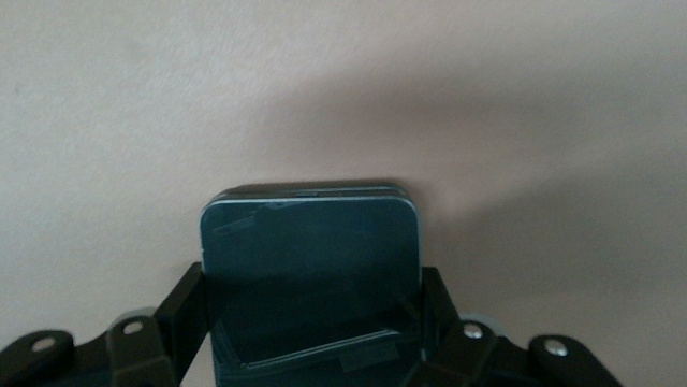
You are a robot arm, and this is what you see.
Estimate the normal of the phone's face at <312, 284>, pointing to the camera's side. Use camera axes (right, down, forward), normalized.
(-0.05, 0.22, -0.97)
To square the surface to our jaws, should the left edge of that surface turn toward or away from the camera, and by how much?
turn it toward the camera by 3°
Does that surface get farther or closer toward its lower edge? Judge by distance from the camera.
farther
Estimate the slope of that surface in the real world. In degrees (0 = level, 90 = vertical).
1°
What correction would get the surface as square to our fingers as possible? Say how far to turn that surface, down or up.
turn it down by 2°
